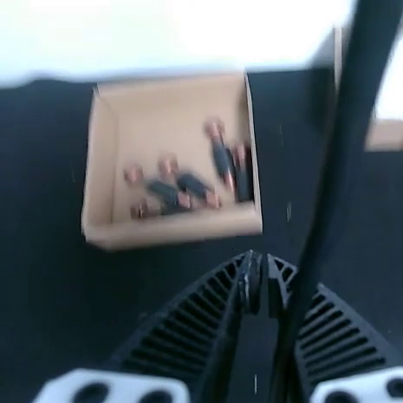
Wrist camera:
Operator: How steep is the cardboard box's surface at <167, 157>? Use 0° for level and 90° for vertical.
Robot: 2°
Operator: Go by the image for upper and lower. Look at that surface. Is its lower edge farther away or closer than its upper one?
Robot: Closer
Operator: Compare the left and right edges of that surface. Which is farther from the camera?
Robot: Left
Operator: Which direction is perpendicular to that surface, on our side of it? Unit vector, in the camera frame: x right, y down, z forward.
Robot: [-0.28, -0.43, -0.86]
